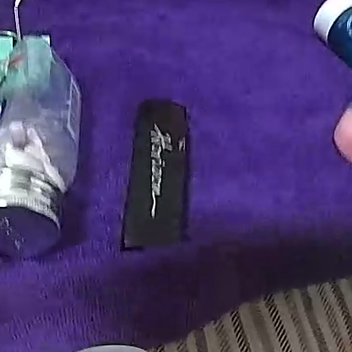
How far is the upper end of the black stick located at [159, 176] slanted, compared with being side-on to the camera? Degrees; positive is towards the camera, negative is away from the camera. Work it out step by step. Ends: upper [164, 99]; lower [153, 252]
Axis, lower to upper (right, down, forward): [0.04, -0.74, 0.67]
Result: -43
